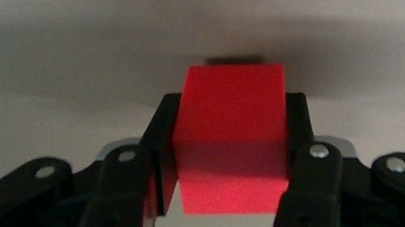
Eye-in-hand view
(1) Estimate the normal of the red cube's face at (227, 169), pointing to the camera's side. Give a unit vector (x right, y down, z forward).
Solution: (-0.13, 0.65, -0.75)
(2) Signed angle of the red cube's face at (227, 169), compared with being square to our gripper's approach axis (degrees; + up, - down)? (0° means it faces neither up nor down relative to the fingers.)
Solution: -15
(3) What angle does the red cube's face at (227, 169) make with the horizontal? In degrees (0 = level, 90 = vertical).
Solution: 2 deg
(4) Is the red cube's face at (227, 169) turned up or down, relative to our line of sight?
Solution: Down
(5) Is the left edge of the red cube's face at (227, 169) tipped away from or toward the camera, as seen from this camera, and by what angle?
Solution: Away by 7 deg
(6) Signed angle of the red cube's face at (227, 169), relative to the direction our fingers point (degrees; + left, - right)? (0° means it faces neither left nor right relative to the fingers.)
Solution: 2
